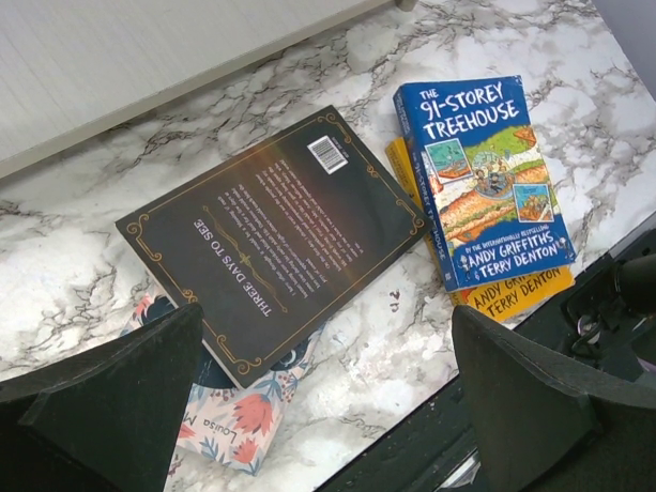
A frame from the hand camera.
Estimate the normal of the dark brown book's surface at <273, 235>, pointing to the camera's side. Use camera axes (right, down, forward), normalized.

x=0.31, y=-0.30, z=-0.90

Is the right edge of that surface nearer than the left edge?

Nope

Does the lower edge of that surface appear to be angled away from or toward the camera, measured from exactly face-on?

Toward the camera

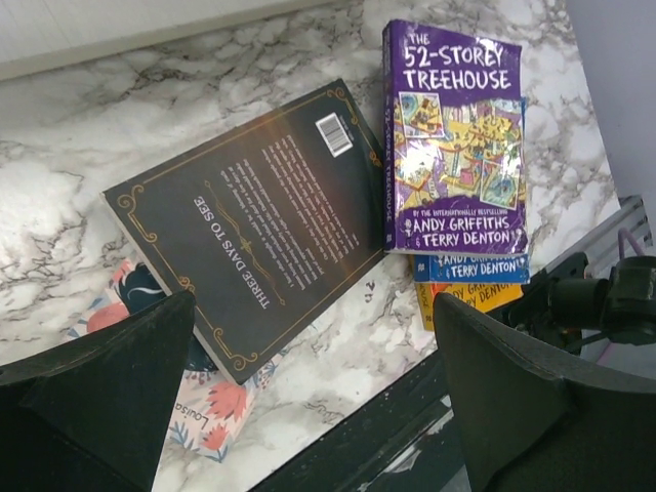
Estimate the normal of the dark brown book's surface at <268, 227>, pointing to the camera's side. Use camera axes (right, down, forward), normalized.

x=0.54, y=-0.10, z=-0.83

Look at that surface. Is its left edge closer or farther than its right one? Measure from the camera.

Closer

